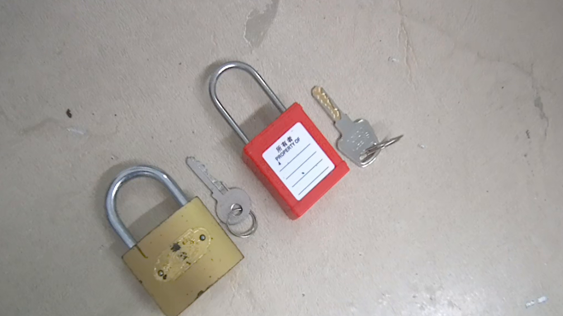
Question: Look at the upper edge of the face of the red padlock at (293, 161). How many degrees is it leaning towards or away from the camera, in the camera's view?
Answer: 13° away from the camera

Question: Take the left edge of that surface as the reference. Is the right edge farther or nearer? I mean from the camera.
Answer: farther

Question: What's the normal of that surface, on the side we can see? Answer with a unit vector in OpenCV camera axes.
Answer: (0.13, -0.23, -0.96)

